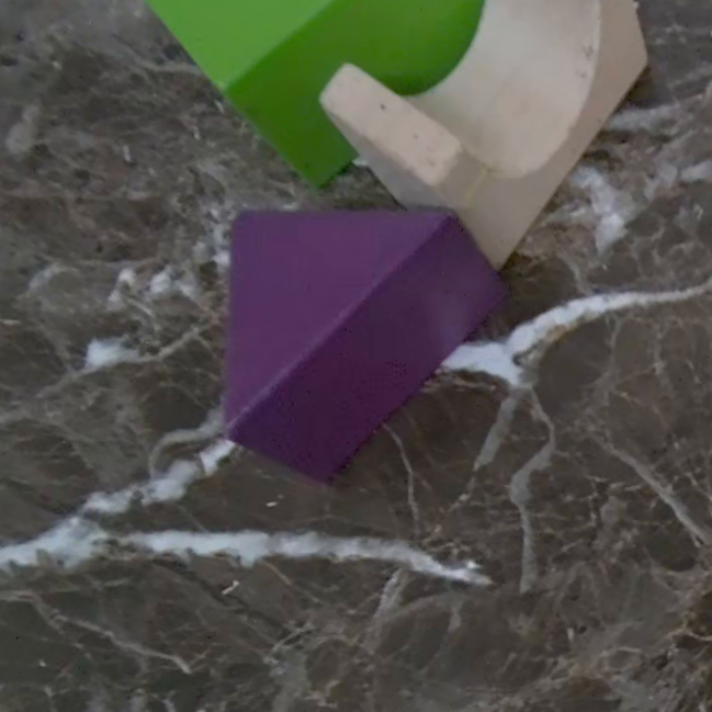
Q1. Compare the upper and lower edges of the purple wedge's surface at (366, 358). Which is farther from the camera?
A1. Lower.

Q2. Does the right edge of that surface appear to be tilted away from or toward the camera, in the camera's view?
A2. Away.

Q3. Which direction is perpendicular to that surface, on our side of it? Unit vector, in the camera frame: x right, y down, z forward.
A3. (0.53, 0.58, -0.62)

